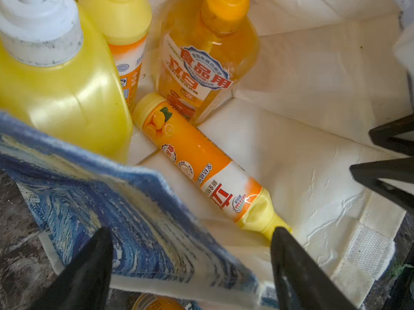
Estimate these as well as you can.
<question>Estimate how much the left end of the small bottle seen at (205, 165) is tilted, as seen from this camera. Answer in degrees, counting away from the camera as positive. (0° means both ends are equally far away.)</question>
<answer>6</answer>
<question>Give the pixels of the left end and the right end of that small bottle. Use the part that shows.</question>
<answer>(138, 102) and (284, 239)</answer>
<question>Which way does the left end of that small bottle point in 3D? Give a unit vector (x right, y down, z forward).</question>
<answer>[-0.76, -0.64, 0.11]</answer>
